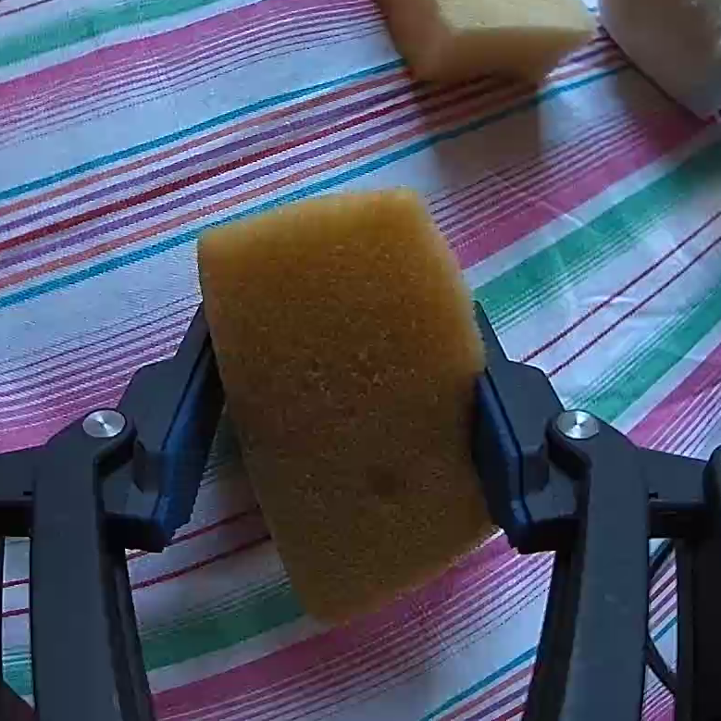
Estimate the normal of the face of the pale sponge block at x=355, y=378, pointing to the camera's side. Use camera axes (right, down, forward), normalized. [0.10, 0.04, -0.99]
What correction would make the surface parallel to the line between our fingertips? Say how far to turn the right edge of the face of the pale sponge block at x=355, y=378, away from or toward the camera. turn it 3 degrees toward the camera
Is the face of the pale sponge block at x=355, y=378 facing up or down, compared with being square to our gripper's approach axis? up
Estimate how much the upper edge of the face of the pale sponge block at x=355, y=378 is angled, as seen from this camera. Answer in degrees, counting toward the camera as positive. 4
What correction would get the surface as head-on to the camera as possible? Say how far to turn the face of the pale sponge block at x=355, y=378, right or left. turn it 5 degrees left
